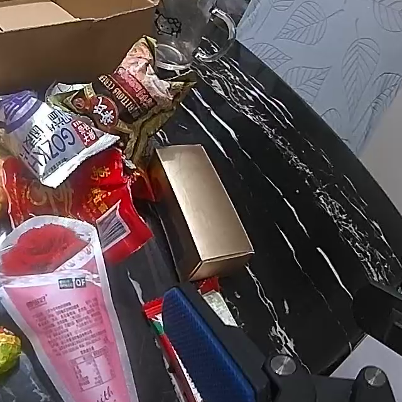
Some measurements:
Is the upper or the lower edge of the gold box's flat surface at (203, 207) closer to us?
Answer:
Lower
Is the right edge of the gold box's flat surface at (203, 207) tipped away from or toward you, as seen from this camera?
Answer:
Away
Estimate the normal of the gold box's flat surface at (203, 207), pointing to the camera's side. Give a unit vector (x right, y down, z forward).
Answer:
x=0.37, y=-0.60, z=-0.70
